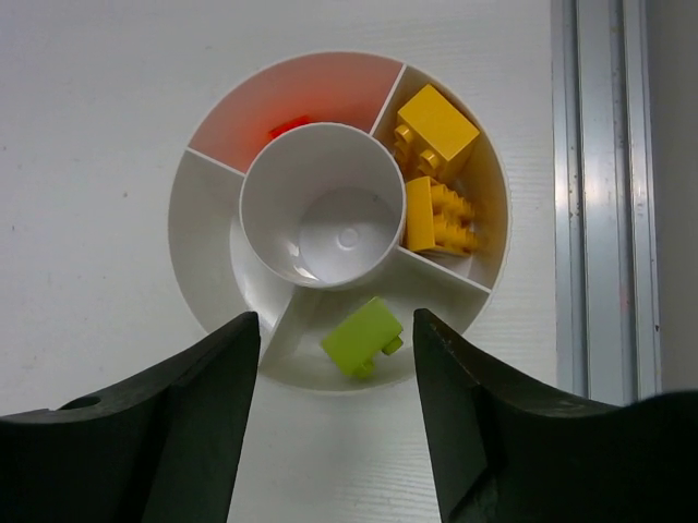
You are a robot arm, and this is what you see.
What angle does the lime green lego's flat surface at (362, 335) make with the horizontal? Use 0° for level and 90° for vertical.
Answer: 4 deg
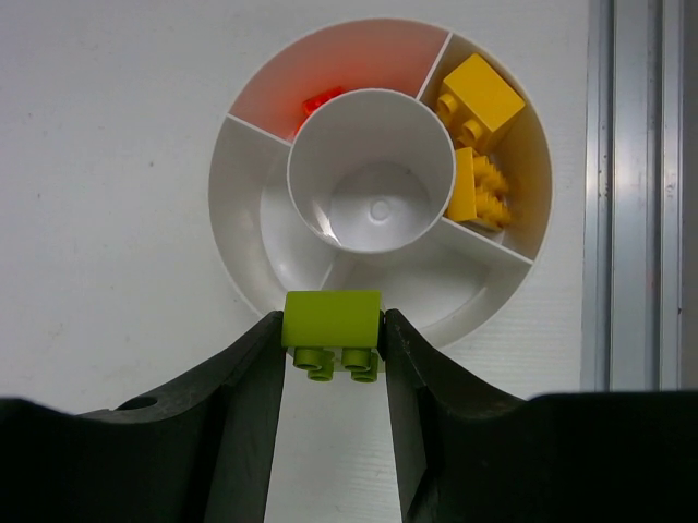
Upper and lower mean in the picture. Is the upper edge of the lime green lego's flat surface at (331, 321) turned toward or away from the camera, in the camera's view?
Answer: away
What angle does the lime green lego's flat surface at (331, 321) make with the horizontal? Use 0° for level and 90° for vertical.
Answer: 22 deg
